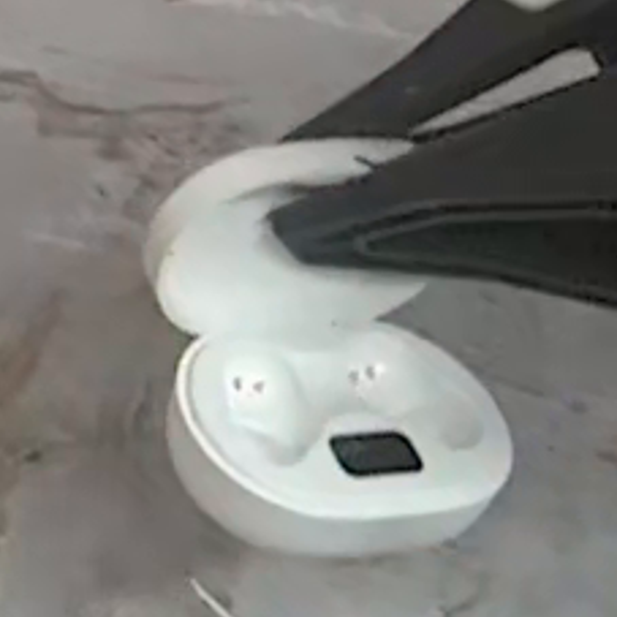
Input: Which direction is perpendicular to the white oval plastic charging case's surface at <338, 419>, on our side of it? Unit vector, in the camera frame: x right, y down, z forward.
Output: [0.37, -0.56, -0.74]
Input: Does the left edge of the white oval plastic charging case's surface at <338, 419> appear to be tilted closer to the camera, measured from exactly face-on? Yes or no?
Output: yes
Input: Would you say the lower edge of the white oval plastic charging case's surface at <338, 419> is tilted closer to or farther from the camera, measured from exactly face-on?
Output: closer to the camera
